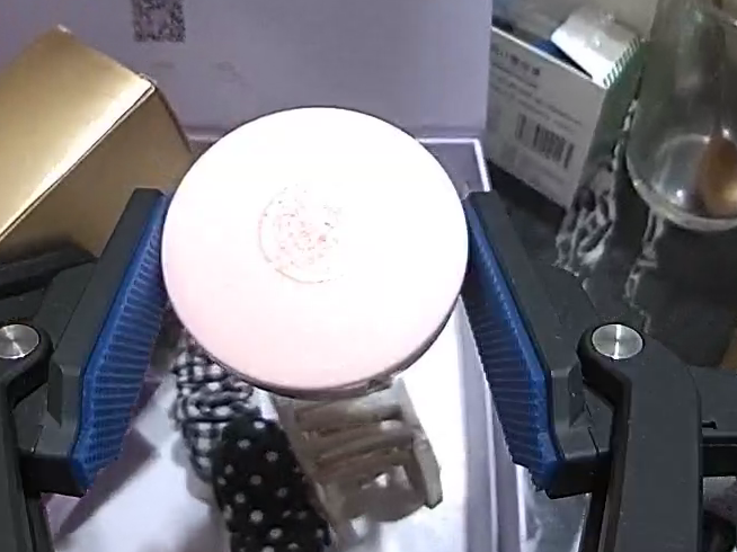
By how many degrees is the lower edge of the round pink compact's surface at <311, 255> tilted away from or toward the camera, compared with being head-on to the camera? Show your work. Normal (right, down, forward): (0.00, -0.31, -0.95)
Result: 20° toward the camera
